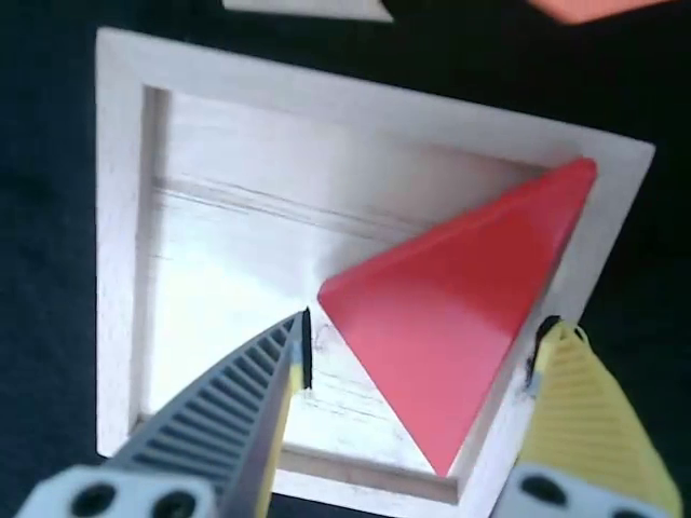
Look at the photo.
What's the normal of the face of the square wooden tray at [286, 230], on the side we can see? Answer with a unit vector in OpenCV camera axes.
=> (-0.10, 0.38, -0.92)
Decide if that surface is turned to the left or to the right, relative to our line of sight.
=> To the left
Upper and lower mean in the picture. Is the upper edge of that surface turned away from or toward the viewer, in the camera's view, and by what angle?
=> Toward the viewer by 20 deg
